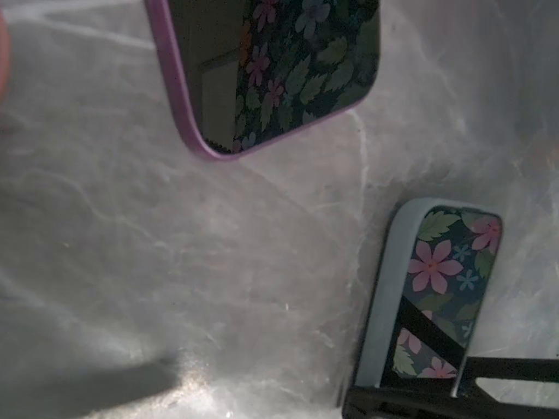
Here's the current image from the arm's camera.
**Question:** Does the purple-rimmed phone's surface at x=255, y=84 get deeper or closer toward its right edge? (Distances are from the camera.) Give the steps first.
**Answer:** Normal (right, down, forward): (0.65, -0.01, -0.76)
Result: Deeper

